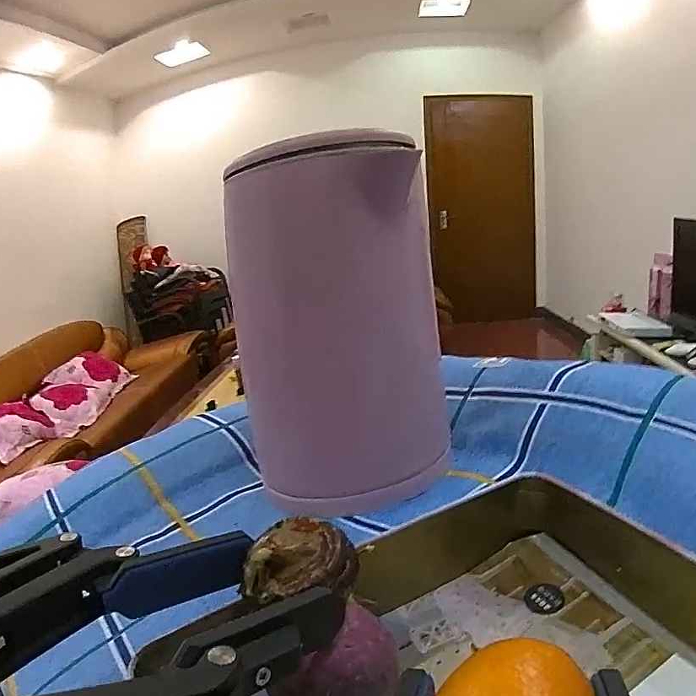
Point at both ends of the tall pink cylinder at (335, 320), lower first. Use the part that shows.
(366, 510) and (317, 133)
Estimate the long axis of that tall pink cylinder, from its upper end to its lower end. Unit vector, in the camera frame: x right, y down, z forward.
[0.15, 0.97, 0.21]
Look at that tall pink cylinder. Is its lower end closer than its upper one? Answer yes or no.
No
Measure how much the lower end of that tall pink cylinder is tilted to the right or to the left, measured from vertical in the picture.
7° right
